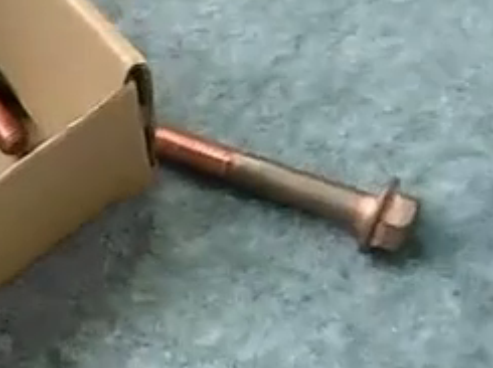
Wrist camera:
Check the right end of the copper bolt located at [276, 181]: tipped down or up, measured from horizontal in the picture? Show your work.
Ends: right [411, 228]; left [153, 138]
Result: Down
